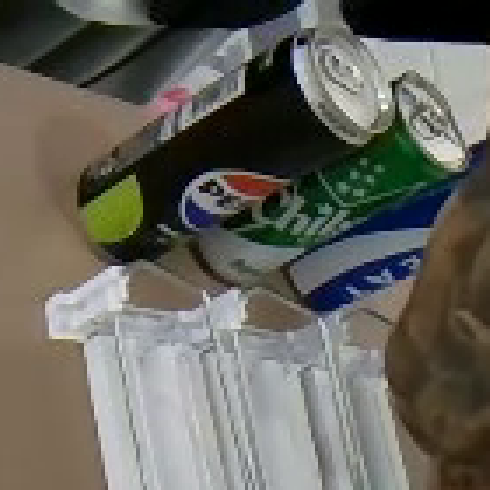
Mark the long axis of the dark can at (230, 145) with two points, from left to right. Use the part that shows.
(89, 236) and (376, 61)
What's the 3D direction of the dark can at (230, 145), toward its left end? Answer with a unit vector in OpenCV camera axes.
x=-0.74, y=0.42, z=0.53
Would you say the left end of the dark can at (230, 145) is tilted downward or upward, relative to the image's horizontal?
down
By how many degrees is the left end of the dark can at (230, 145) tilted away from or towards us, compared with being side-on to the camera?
31° away
